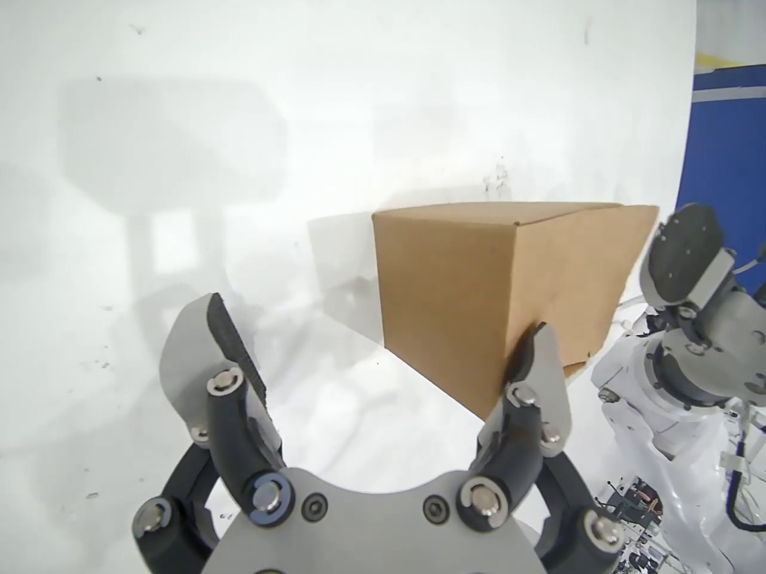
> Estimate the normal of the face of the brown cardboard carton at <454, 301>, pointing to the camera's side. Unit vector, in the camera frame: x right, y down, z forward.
(-0.83, 0.27, -0.49)
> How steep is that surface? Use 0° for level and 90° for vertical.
90 degrees.
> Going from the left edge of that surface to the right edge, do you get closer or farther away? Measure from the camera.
Closer.
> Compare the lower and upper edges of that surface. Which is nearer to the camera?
The upper edge.
